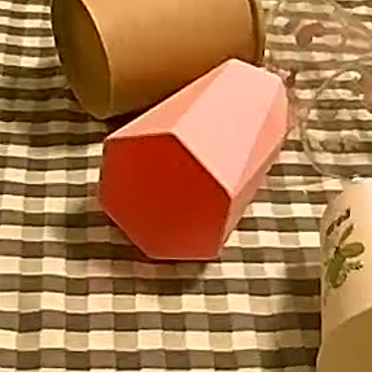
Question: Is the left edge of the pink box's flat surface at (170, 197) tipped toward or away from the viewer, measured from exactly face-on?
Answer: away from the viewer

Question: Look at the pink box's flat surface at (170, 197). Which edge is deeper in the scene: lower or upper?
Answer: the lower edge

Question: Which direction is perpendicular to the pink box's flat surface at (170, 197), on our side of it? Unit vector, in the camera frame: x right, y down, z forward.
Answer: [-0.44, 0.46, -0.77]

